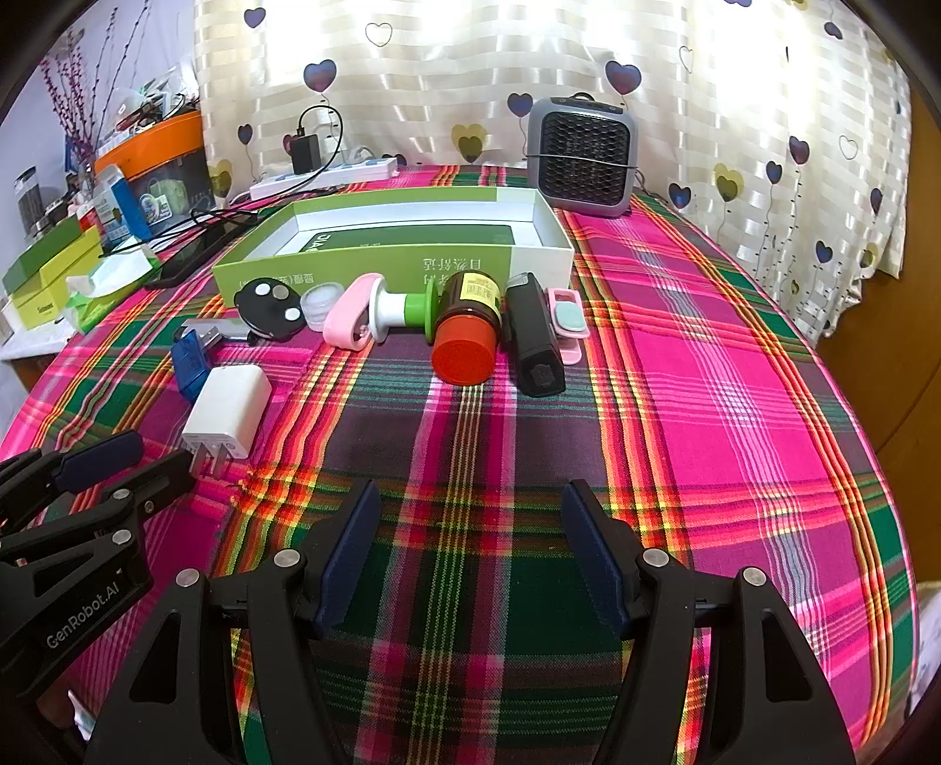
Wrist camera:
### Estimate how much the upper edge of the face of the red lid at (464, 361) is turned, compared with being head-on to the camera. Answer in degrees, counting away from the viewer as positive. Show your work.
Normal (right, down, forward): [-0.06, 0.70, -0.71]
Result: -41

